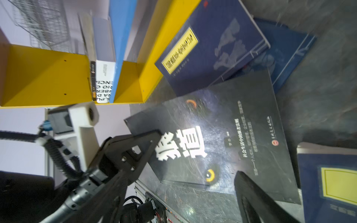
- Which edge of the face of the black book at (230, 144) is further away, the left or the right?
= Left.
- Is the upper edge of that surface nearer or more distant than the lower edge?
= Nearer.
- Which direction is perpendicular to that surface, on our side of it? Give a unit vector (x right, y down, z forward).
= x=-0.50, y=0.17, z=-0.85
